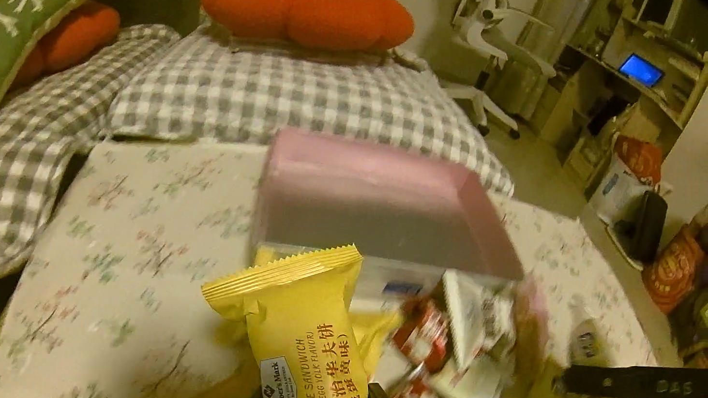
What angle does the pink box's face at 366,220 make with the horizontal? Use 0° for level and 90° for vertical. 1 degree
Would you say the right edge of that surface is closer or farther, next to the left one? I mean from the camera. Farther
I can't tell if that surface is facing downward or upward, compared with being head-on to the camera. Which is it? Up
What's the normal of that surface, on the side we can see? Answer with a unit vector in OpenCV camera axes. (0.25, -0.77, -0.58)
